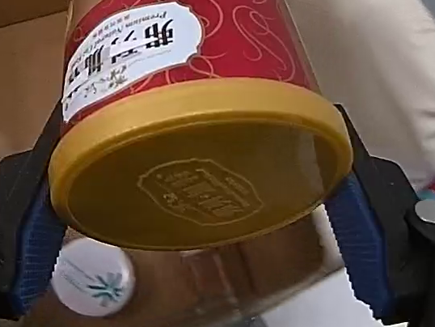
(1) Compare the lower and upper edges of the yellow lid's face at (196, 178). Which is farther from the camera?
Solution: Lower.
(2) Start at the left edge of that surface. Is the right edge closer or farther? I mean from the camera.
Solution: Farther.
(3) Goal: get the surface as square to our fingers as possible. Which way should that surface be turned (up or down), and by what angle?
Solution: Turn it 24 degrees up.
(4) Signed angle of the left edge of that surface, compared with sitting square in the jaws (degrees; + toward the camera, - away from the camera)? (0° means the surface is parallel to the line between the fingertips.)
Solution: 8
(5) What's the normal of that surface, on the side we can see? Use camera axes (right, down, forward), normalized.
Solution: x=0.17, y=0.85, z=-0.50
